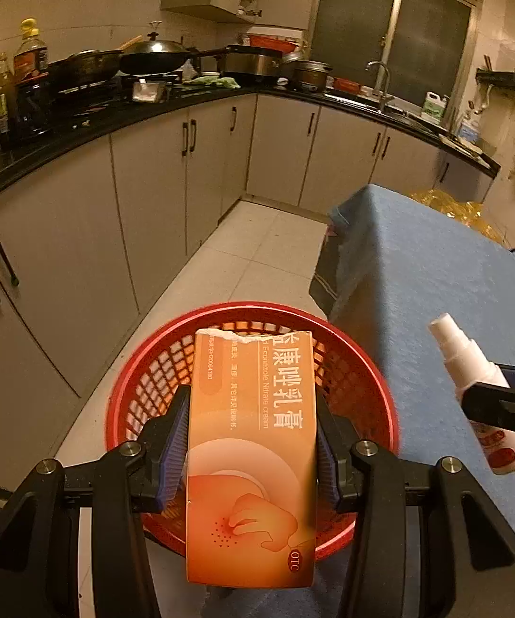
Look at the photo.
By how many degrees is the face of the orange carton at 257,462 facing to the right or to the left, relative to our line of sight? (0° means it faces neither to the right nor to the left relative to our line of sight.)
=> 4° left
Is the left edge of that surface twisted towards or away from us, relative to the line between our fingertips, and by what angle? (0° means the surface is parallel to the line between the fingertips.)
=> 7° away
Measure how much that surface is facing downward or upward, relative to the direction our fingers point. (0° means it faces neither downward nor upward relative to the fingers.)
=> 42° up
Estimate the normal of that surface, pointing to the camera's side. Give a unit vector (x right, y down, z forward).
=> (-0.08, -0.47, -0.88)
